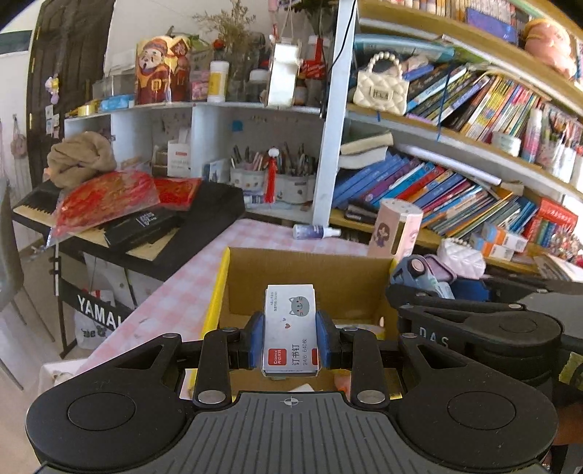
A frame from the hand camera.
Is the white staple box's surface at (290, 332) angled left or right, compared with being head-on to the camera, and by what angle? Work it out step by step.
Normal (right, down, forward): x=-0.08, y=-0.73, z=-0.68
Result: 5 deg left
